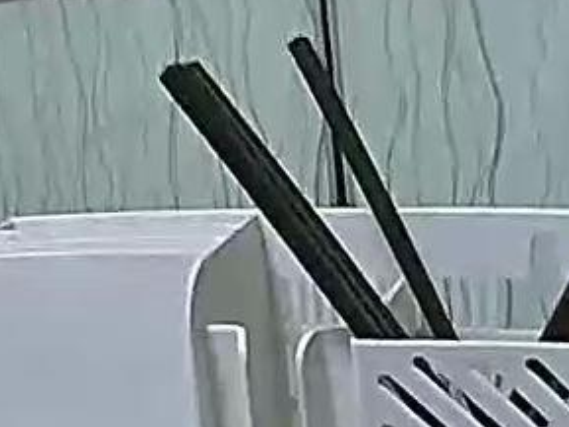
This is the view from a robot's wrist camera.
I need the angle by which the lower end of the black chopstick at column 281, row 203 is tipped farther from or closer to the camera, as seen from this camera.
farther by 7°

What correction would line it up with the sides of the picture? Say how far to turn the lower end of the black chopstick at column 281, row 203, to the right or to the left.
turn it left by 38°

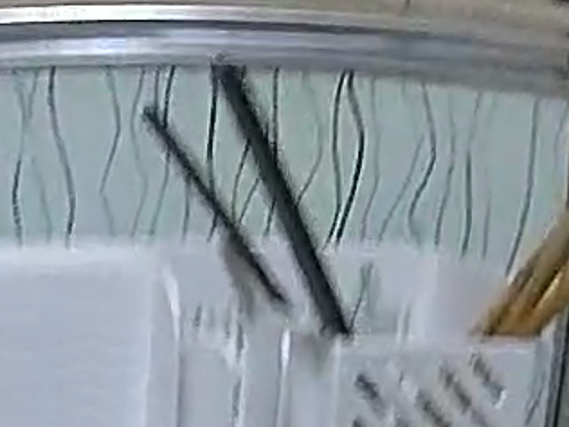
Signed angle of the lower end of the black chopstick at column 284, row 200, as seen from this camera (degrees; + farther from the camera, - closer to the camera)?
24

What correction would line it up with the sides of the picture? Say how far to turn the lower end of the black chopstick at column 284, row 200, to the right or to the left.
turn it left by 23°

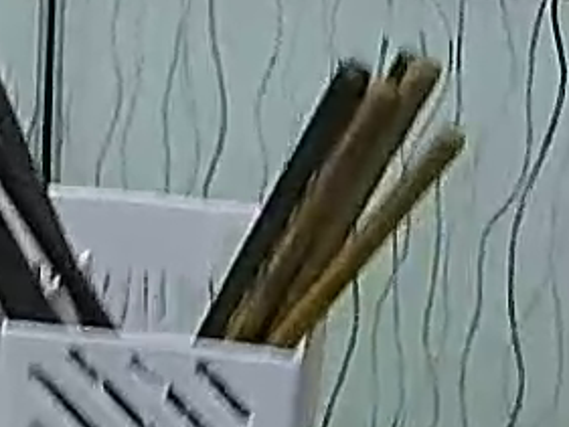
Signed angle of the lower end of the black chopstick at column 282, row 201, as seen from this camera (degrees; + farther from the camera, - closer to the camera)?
39

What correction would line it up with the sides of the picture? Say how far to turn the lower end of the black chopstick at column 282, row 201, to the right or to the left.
turn it right by 29°

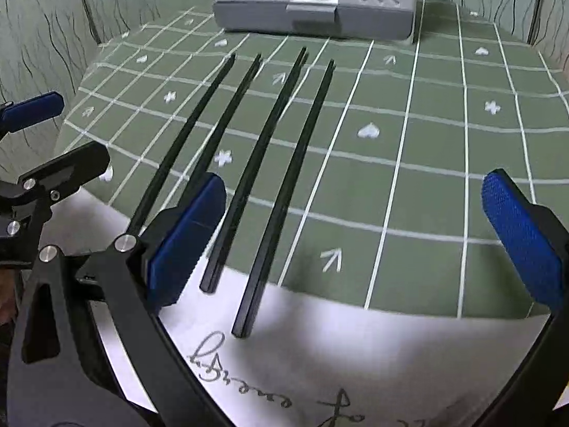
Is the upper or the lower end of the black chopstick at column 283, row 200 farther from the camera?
upper

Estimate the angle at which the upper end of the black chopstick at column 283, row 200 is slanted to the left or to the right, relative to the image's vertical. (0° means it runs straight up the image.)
right by 19°

